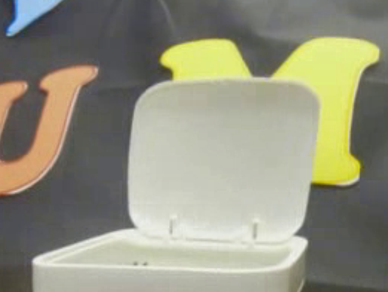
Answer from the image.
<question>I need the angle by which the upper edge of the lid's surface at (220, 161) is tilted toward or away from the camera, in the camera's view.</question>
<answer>away by 1°</answer>
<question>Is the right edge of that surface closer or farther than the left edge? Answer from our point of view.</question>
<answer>closer</answer>
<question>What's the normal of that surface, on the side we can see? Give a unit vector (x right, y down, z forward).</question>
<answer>[-0.30, -0.05, -0.95]</answer>
